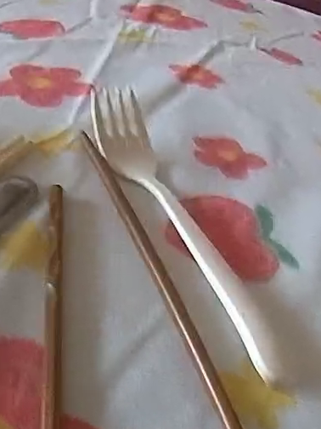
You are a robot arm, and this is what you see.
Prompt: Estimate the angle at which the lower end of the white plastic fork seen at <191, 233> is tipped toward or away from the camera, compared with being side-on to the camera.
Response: Toward by 44°.

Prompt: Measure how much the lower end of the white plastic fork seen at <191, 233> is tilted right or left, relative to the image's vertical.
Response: Right by 35°.

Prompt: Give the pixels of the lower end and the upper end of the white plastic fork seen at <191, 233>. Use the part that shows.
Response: <283, 380> and <85, 96>

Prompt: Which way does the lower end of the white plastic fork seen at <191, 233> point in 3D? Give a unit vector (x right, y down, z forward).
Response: [0.41, 0.61, -0.67]

